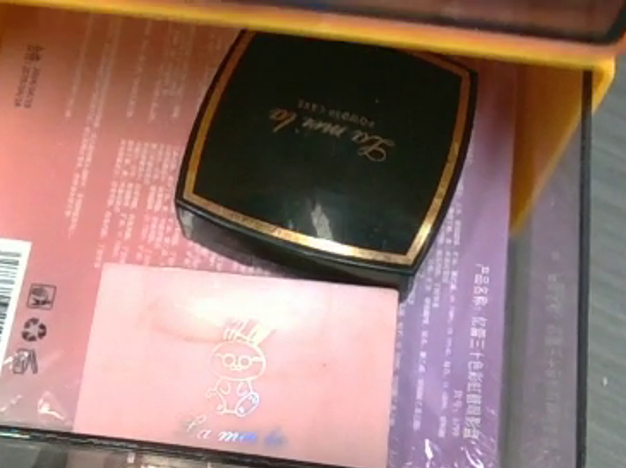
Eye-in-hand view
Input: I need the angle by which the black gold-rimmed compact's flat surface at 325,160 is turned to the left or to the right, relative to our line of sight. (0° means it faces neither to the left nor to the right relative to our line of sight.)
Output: right by 2 degrees
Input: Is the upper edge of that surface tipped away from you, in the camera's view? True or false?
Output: true
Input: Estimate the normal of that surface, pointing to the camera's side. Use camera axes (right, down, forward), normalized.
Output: x=0.02, y=-0.42, z=-0.91
